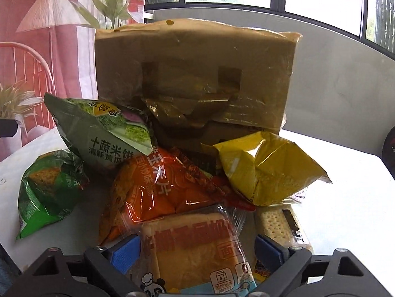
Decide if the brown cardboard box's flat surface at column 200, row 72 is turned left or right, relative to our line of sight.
left
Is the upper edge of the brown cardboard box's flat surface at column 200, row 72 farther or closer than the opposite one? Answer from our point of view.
closer
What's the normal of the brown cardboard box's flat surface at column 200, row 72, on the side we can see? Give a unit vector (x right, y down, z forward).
(-0.34, 0.46, -0.82)
